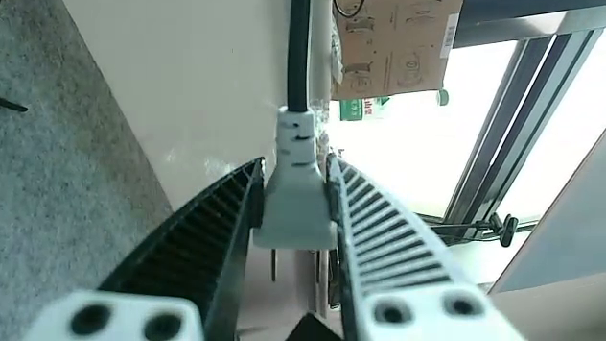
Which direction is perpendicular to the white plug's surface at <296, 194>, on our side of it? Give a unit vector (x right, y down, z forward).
x=-0.14, y=0.09, z=-0.99
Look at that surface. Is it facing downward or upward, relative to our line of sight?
Down.
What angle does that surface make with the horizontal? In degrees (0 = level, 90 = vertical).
79 degrees.
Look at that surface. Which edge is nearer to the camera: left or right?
Right.
